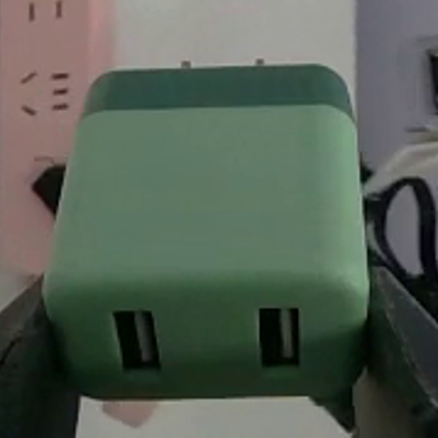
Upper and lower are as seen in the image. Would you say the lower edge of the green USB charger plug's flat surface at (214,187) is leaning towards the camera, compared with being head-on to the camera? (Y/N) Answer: Y
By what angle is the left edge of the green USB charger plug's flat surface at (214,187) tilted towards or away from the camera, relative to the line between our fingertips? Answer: away from the camera by 3°
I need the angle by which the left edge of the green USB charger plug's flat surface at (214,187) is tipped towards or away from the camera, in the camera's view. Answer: away from the camera by 6°
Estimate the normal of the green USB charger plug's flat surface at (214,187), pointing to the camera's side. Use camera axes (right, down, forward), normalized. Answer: [-0.08, -0.69, -0.72]
